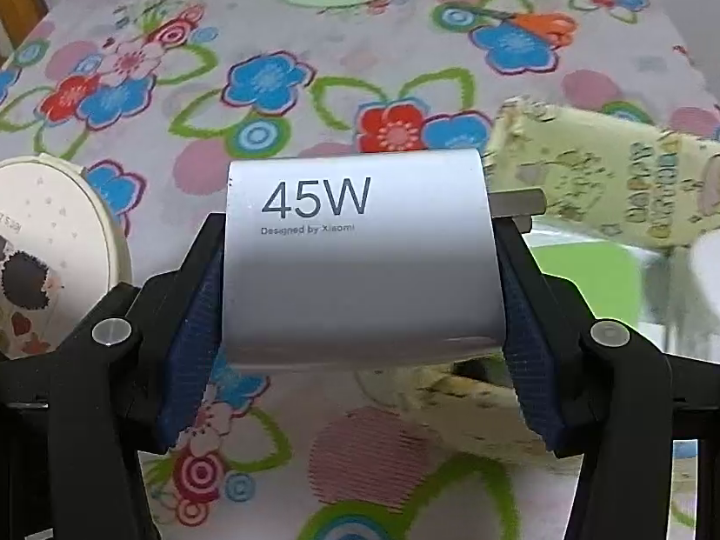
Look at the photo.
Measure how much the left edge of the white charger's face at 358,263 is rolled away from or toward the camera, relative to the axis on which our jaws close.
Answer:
2 degrees away from the camera
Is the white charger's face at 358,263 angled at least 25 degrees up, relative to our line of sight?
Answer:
Nope
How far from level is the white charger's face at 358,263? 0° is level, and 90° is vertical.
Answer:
18 degrees
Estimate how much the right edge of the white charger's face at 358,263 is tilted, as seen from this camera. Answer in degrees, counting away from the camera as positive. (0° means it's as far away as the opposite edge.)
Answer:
-2
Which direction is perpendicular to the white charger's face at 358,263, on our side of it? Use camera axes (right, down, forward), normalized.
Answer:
x=-0.03, y=-0.23, z=-0.97
